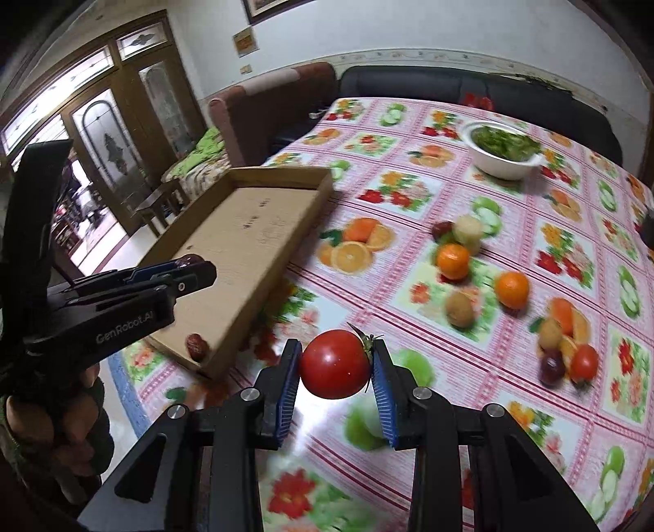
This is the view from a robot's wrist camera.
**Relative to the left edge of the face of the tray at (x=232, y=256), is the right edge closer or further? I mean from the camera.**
closer

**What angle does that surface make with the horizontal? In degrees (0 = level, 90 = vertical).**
1°

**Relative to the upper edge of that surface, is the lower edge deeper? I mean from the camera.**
no

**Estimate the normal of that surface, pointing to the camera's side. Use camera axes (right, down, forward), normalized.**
x=-0.16, y=-0.66, z=-0.74

